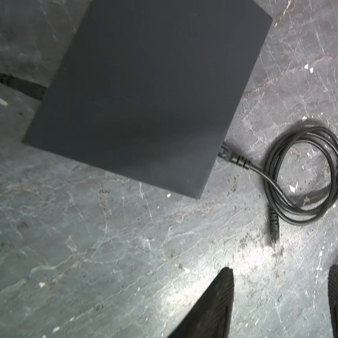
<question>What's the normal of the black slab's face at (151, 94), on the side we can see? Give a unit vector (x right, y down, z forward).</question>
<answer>x=-0.03, y=0.12, z=-0.99</answer>
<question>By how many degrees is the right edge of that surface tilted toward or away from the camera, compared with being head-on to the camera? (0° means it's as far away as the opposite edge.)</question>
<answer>4 degrees toward the camera.</answer>
